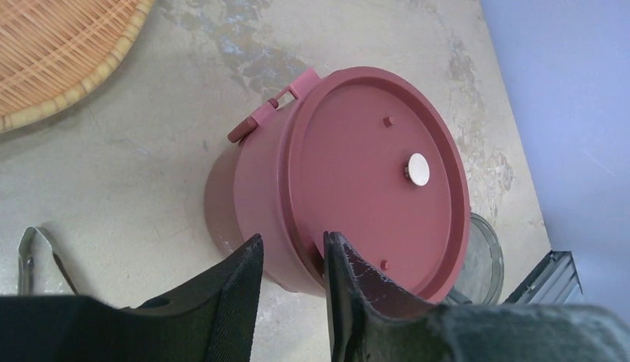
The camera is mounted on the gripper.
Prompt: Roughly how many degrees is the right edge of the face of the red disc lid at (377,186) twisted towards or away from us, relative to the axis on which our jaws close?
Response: 34° away

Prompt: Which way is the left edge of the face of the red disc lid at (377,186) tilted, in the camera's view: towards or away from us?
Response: towards

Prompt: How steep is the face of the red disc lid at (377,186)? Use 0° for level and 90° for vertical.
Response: 2°

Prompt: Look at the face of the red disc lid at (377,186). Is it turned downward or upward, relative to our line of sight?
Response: up

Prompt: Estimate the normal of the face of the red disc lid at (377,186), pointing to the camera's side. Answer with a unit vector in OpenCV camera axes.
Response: [0.56, -0.17, -0.81]

